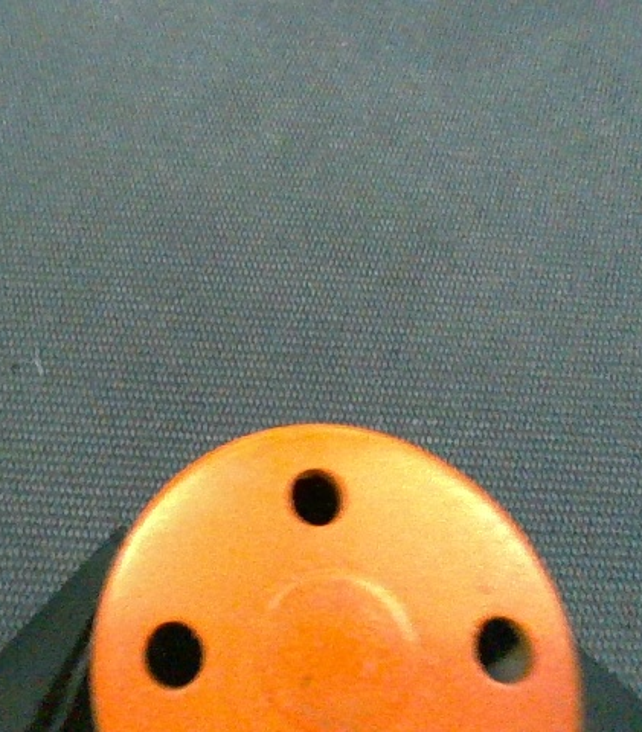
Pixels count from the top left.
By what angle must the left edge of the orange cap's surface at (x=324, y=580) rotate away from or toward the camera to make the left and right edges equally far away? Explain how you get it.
Normal (right, down, forward): x=0.14, y=-0.37, z=-0.92
Result: turn it away from the camera by 9 degrees

